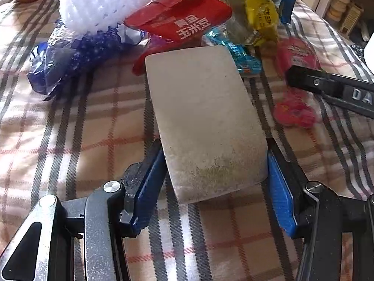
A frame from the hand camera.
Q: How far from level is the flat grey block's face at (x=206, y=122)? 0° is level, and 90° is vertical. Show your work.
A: Normal (right, down, forward): [0.07, -0.31, -0.95]
Up: [0.09, -0.44, -0.89]
Result: 9 degrees
